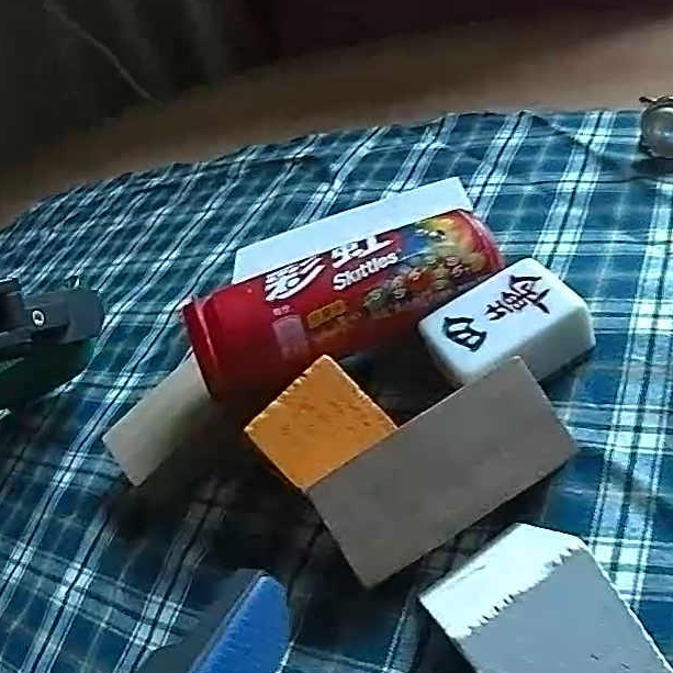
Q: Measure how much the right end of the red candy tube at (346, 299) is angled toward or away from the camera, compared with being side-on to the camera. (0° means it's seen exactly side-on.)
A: Away by 11°.
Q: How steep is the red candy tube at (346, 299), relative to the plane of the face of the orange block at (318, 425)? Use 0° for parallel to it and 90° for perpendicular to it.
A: 7°.
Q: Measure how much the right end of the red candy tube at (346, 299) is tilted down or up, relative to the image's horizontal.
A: Up by 24°.
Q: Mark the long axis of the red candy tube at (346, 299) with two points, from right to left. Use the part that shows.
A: (496, 237) and (199, 366)
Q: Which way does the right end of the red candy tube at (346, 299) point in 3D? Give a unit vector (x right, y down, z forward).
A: (0.91, -0.40, 0.14)
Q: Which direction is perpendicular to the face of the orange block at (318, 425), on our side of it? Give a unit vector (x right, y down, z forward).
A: (0.13, -0.32, -0.94)
